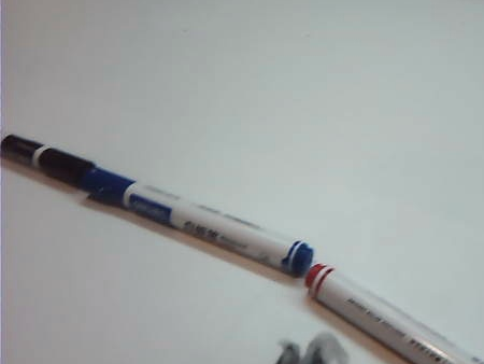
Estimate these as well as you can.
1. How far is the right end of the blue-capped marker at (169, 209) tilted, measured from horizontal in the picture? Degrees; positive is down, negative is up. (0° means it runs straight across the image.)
21
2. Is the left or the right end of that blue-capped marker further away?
The left end.
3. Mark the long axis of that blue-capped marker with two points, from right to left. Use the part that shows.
(310, 264) and (1, 143)
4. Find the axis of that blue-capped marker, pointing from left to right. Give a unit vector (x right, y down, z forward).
(0.82, 0.30, -0.49)
